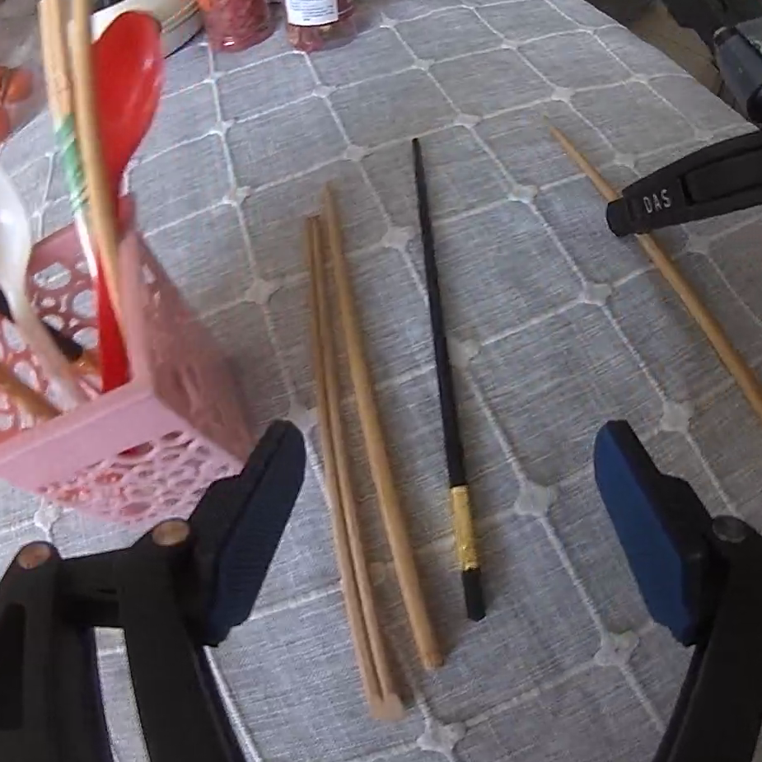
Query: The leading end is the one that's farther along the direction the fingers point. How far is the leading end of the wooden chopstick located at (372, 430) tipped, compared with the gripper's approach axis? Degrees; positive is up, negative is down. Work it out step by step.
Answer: Ends: upper (326, 185); lower (434, 669)
Axis, lower to upper (right, down, forward): (-0.20, -0.89, 0.42)
Fingers: (0.11, -0.41, 0.90)
Result: 42
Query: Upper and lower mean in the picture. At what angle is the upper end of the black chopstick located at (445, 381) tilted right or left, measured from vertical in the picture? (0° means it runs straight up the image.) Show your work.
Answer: Ends: upper (415, 138); lower (476, 620)
Result: 7° left.
